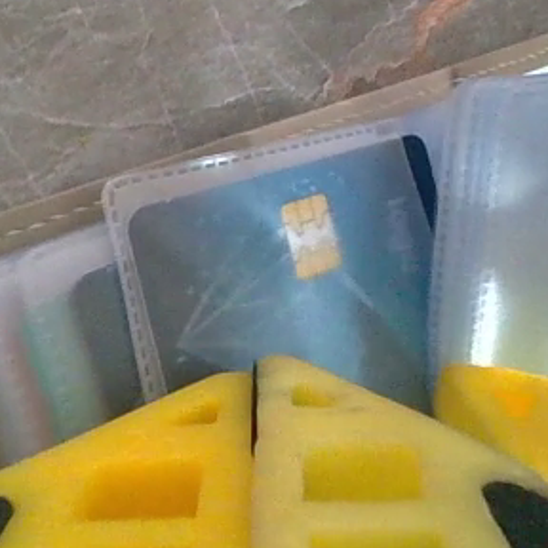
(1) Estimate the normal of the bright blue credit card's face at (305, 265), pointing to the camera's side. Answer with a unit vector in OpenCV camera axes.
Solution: [0.41, 0.05, -0.91]
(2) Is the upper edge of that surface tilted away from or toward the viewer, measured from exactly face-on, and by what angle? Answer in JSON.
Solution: {"direction": "toward", "degrees": 2}
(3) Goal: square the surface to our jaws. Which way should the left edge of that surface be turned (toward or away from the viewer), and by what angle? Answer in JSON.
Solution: {"turn": "away", "degrees": 24}
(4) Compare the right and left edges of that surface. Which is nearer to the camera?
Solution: Left
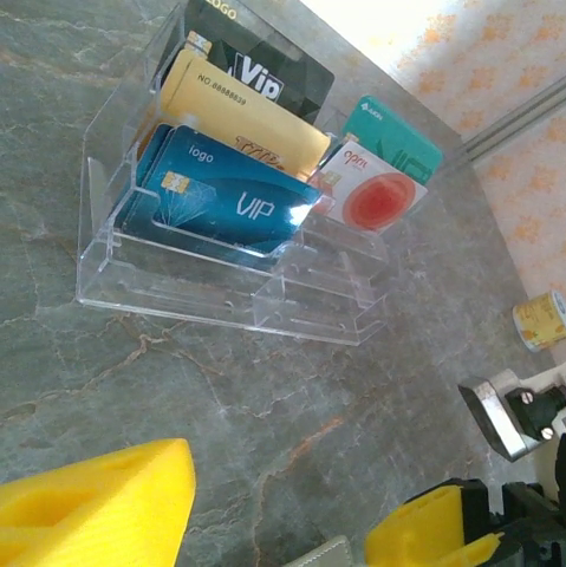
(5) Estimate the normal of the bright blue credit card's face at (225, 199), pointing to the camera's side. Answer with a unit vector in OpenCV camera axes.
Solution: [0.41, 0.59, -0.69]
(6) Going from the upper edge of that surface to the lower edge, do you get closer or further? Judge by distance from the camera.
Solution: Further
